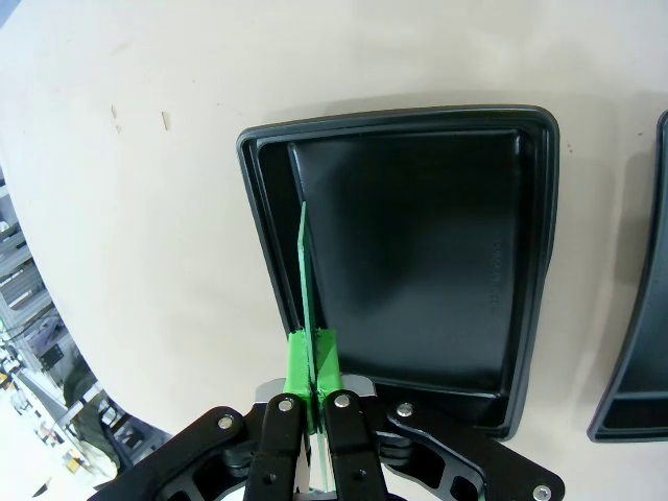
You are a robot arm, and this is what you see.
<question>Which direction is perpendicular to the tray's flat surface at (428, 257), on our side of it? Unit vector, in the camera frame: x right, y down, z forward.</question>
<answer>[-0.38, 0.46, -0.80]</answer>
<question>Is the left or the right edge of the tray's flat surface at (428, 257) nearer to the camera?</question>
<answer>The right edge</answer>
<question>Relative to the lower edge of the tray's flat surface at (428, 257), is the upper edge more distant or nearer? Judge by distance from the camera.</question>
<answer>Nearer</answer>
